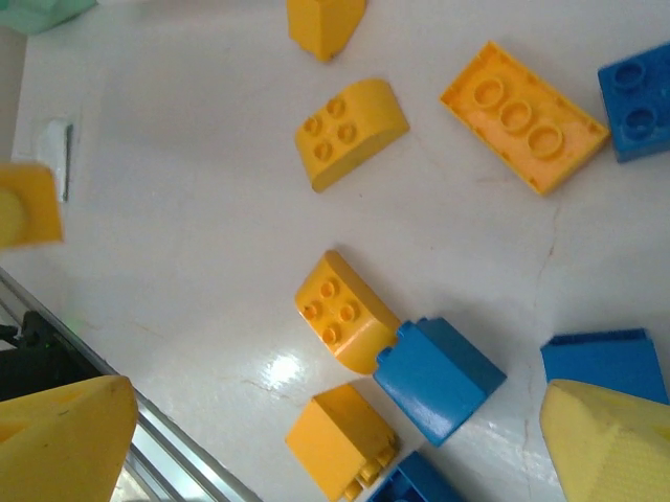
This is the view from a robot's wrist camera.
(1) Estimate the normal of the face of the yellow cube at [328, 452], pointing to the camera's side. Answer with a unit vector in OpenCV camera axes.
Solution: (-0.57, -0.05, -0.82)
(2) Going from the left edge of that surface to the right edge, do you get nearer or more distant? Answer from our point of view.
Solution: Nearer
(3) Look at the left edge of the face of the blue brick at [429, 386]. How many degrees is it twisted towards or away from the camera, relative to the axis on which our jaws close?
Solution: 35 deg away from the camera
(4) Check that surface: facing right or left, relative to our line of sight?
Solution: Left
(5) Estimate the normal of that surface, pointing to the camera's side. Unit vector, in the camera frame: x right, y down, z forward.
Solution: (-0.58, -0.03, -0.81)
